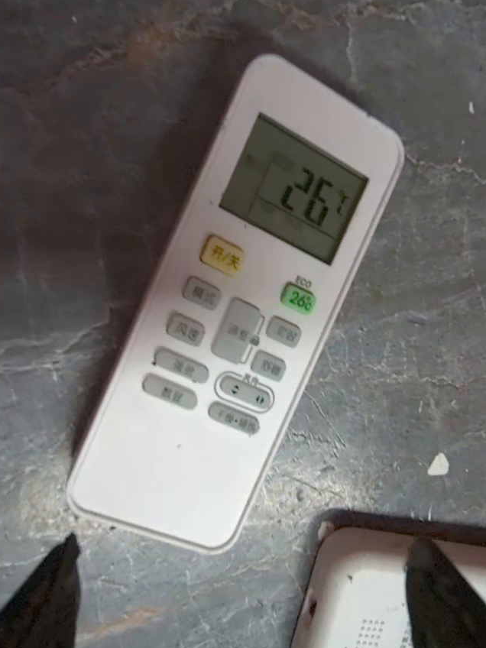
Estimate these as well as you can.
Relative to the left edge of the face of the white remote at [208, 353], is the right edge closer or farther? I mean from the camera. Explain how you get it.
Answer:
Normal (right, down, forward): (0.27, 0.23, -0.94)
Result: farther
